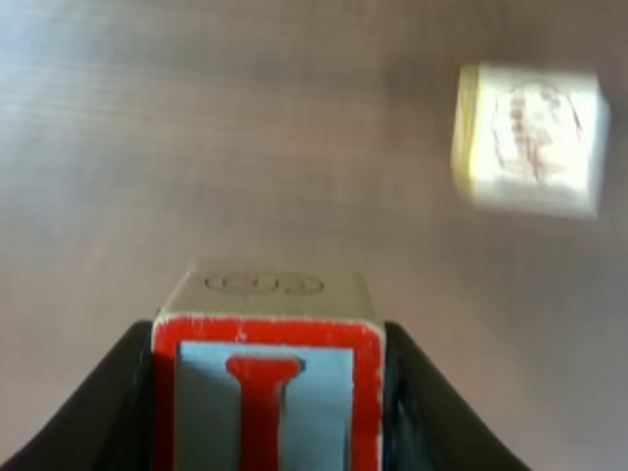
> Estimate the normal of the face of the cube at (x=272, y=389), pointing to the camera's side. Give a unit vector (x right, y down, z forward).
[0.04, 0.21, -0.98]
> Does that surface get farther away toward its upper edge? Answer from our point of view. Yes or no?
No
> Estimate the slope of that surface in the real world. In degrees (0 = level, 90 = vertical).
5°
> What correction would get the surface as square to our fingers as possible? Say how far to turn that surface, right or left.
Turn it right by 1°
